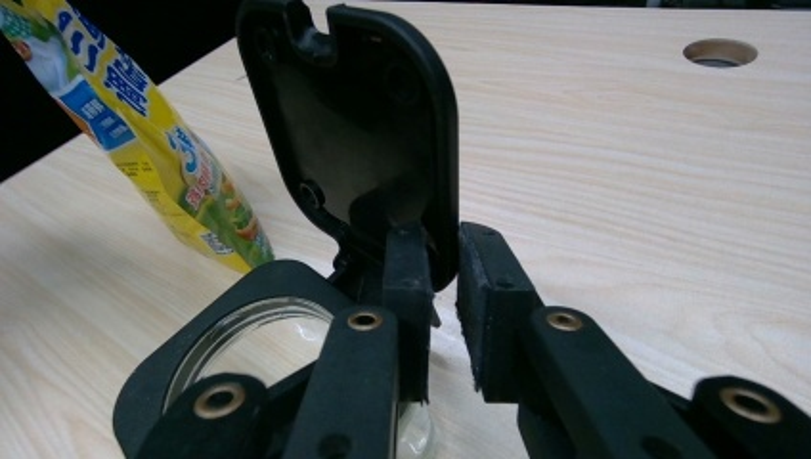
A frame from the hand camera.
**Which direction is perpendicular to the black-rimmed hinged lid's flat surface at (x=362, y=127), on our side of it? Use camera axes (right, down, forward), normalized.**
[-0.61, 0.54, -0.59]

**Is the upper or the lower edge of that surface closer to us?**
upper

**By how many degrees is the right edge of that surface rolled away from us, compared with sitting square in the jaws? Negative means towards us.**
-37

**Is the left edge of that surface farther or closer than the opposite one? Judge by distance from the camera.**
farther

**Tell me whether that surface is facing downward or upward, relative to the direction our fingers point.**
down

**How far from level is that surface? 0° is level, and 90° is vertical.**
80°

